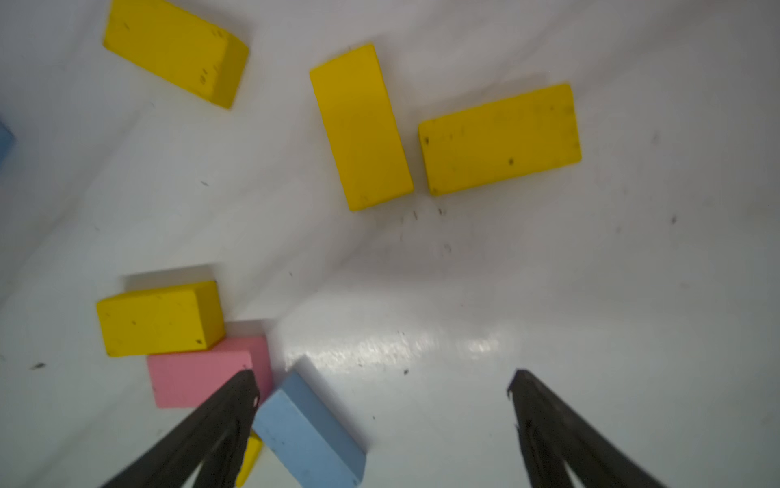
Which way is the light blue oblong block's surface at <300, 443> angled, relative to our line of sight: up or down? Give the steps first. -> Normal (right, down, forward): [-0.07, 0.13, -0.99]
Result: down
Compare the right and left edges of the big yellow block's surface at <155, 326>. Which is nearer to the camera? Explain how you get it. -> Normal (right, down, forward): [-0.09, 0.16, -0.98]
Result: the right edge
